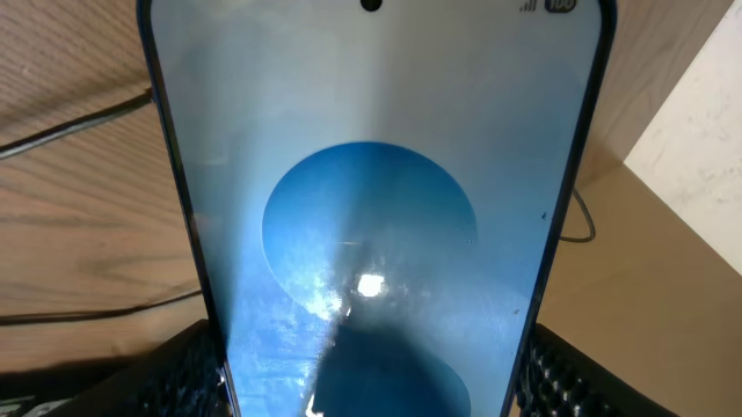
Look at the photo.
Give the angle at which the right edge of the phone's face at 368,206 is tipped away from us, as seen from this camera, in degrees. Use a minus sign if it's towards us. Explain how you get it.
Normal (right, down, forward): x=-0.05, y=0.43, z=-0.90
Result: -4
